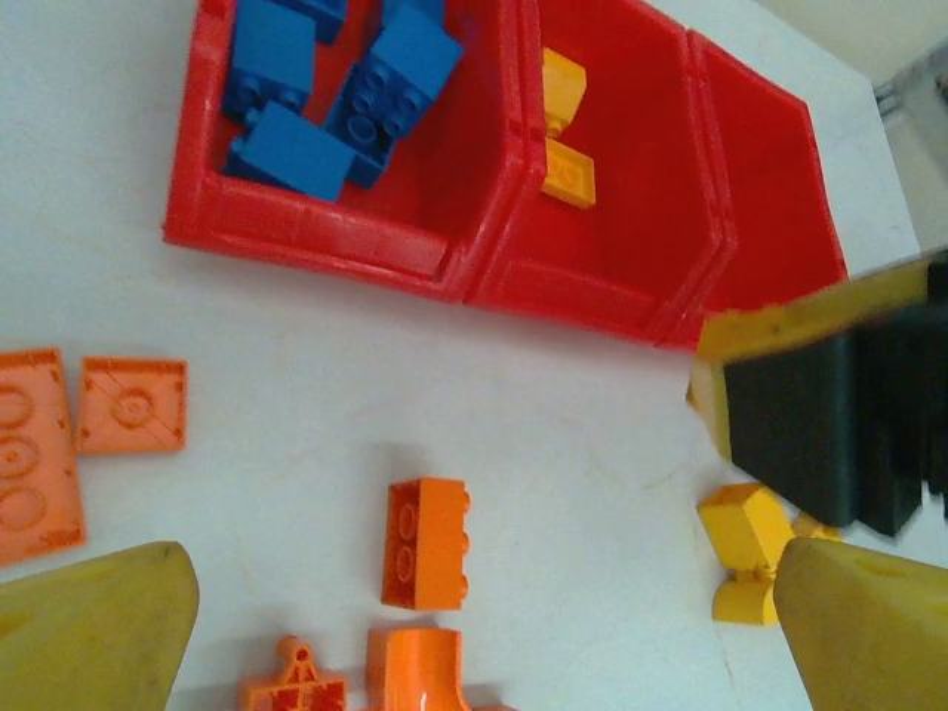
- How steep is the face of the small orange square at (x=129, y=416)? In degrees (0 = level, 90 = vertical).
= 4°.
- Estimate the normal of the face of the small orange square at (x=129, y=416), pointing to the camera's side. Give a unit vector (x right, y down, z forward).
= [0.53, -0.20, -0.82]
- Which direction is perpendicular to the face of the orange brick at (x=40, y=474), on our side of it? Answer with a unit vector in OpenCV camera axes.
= [0.49, -0.26, -0.83]
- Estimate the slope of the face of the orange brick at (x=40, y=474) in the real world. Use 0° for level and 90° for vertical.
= 2°.
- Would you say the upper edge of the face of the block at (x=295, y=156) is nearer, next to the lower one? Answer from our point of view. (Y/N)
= N
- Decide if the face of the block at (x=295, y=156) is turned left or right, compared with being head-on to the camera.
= Right.
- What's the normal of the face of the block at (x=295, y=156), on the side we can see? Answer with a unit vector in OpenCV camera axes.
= [0.51, -0.25, -0.83]
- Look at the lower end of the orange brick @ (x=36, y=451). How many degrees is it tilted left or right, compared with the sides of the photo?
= 2° right.
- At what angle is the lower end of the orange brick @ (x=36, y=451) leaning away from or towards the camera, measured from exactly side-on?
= 8° towards.
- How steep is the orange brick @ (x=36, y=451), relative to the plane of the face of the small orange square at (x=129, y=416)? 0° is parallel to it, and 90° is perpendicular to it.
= 3°.
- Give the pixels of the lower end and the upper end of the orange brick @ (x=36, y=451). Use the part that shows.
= (x=40, y=556) and (x=33, y=350)
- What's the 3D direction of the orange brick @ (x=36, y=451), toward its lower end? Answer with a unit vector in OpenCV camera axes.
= [0.18, 0.97, -0.19]
